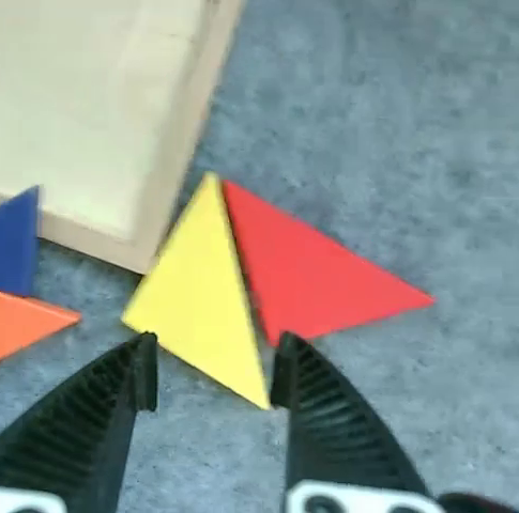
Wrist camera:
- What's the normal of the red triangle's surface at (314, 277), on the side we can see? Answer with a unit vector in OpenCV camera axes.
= x=0.16, y=0.10, z=-0.98
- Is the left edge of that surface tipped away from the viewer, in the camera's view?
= no
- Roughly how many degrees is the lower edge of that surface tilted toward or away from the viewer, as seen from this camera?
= 8° away
